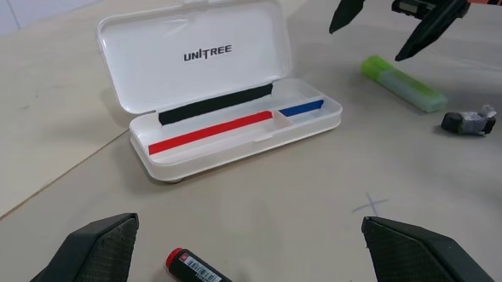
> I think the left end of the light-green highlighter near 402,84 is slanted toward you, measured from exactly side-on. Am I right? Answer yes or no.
No
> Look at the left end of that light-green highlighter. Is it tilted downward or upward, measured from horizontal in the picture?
Upward
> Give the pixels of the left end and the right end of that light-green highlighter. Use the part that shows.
363,61 and 442,109
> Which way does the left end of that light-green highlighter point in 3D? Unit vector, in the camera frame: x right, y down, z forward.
(-0.46, -0.54, 0.71)
